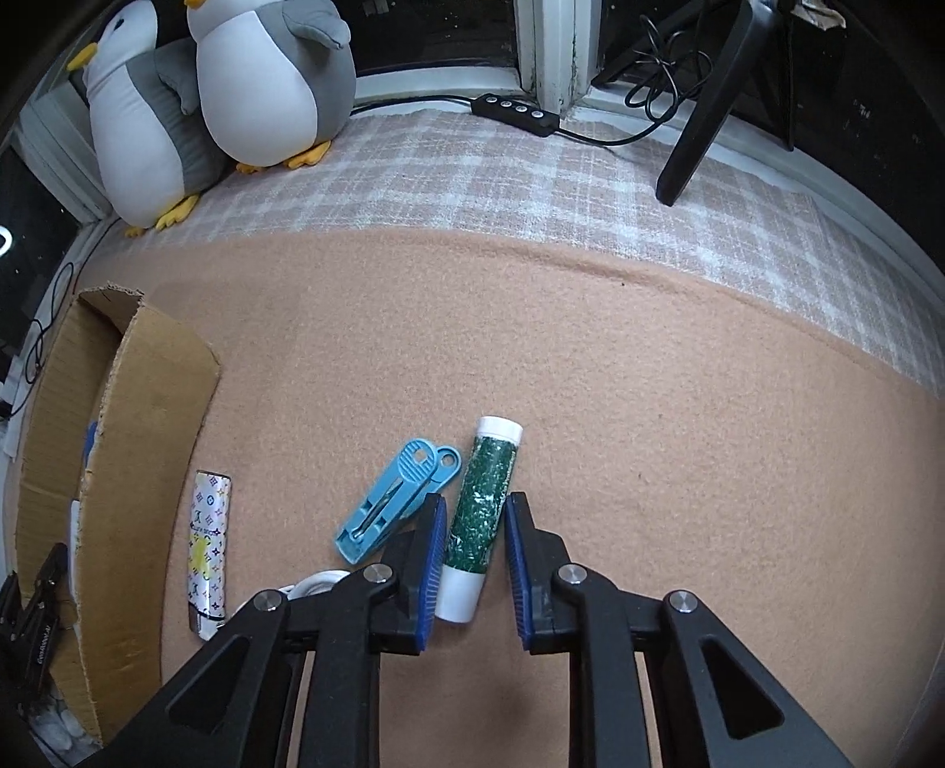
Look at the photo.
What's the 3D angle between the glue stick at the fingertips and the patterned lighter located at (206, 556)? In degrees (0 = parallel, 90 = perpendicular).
9°.

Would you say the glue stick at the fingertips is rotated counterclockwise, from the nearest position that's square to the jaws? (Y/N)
N

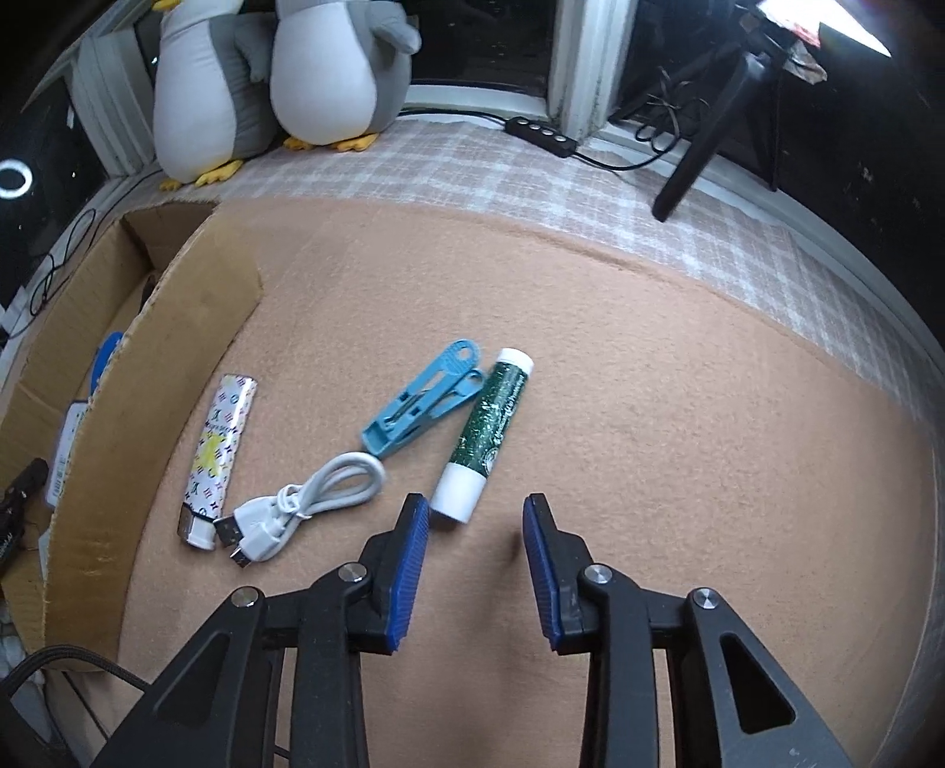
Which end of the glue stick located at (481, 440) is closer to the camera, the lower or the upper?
The lower end.

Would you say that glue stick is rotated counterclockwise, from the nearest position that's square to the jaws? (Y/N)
N

